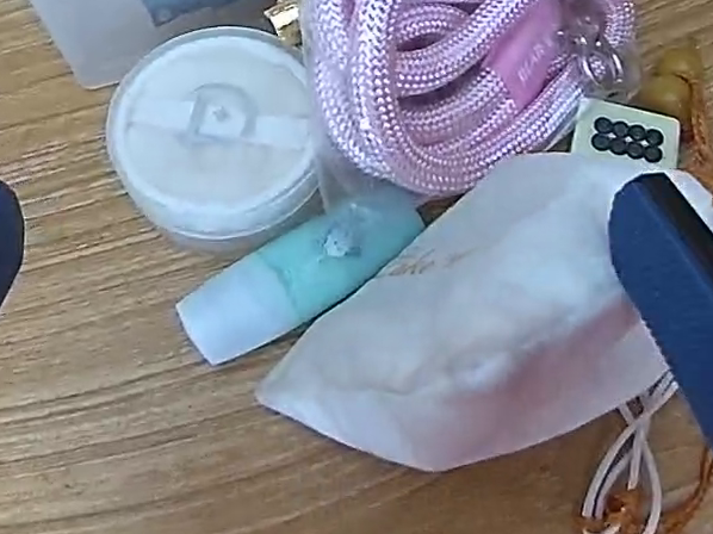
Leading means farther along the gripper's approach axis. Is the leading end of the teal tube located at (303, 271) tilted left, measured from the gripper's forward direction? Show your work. Ends: right (413, 194); left (190, 344)
Axis, left to right (right, down, forward): x=0.80, y=-0.58, z=0.14
Fingers: x=-0.06, y=-0.61, z=0.79
Result: No
